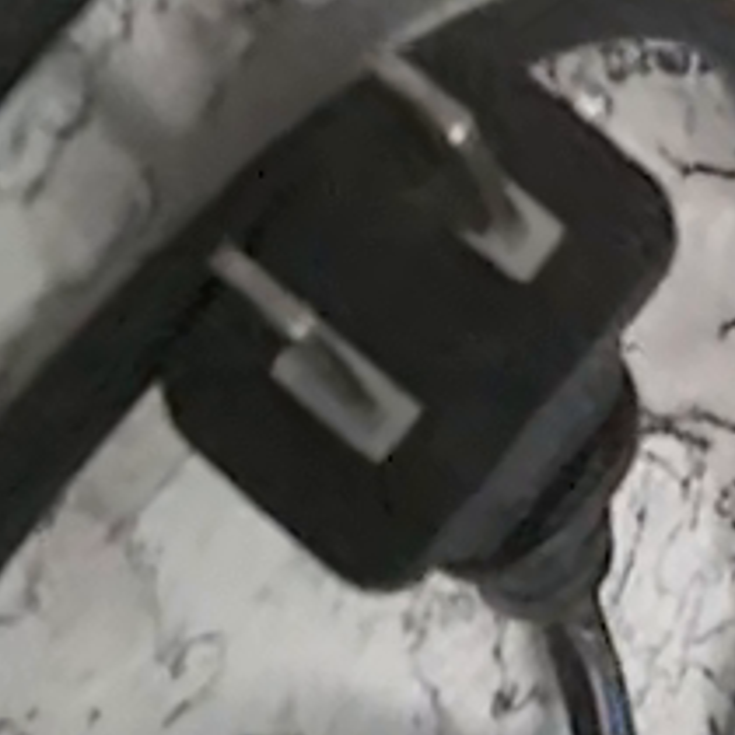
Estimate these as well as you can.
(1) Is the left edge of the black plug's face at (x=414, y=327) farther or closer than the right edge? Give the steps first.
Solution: Normal (right, down, forward): x=-0.15, y=-0.31, z=-0.94
Result: farther
